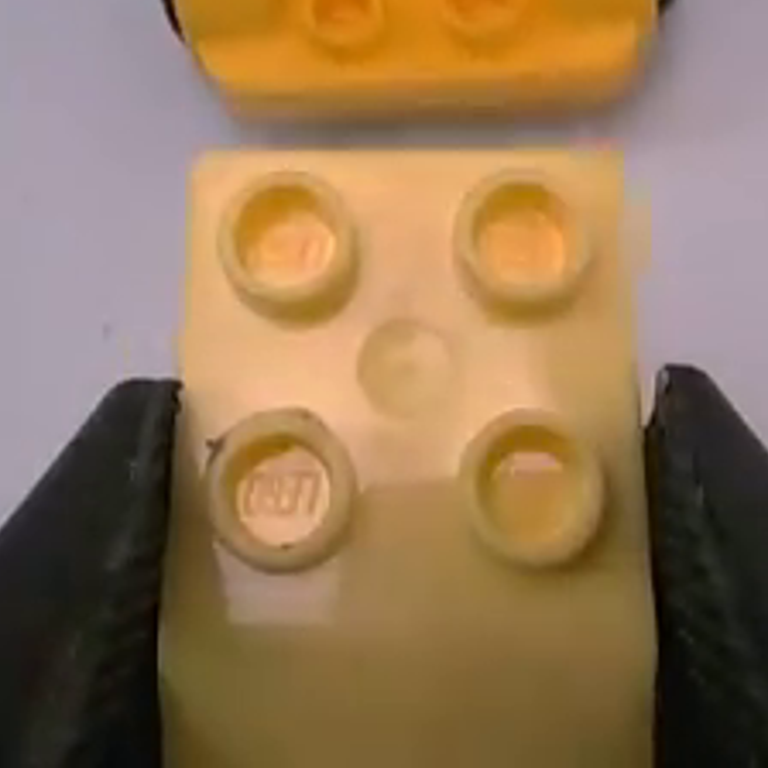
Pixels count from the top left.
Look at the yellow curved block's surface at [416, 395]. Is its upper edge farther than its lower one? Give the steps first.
Normal (right, down, forward): x=-0.03, y=-0.16, z=-0.99
Result: yes

